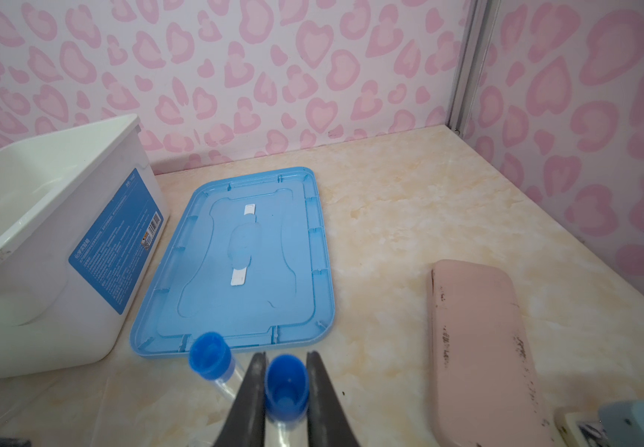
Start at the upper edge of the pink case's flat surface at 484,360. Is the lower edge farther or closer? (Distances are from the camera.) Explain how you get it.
Normal (right, down, forward): (-0.09, -0.74, -0.66)
Result: closer
